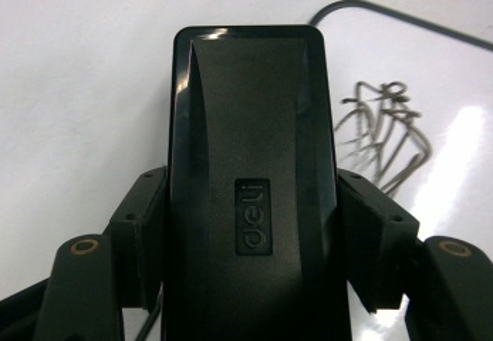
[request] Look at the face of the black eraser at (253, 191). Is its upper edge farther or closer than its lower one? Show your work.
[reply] Normal (right, down, forward): (0.08, -0.27, -0.96)
Result: farther
